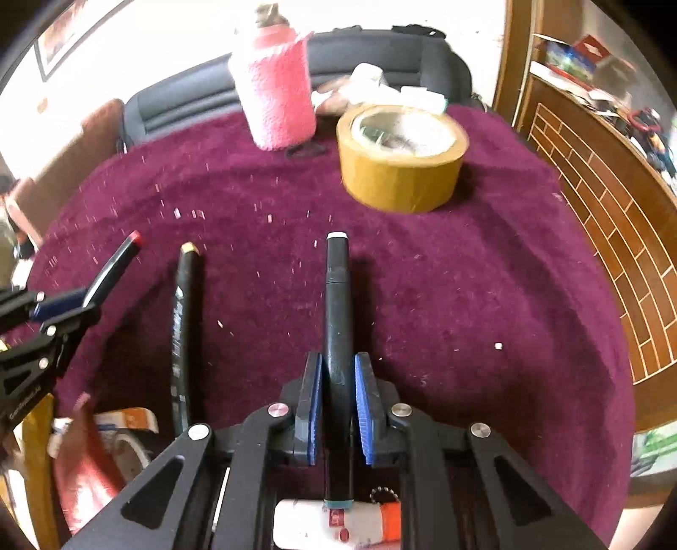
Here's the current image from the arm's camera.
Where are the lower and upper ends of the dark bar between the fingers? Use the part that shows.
x=338, y=507 and x=338, y=232

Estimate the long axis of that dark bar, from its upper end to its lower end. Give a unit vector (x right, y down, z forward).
[0.00, 0.84, -0.54]

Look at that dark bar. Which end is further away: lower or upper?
The upper end

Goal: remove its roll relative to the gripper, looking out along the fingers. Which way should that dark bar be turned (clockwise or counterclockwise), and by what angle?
0°

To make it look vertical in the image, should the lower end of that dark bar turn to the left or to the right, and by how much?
0°

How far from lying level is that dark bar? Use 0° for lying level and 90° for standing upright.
0°

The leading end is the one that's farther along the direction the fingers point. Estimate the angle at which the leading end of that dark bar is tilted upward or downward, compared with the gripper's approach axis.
Upward by 46°

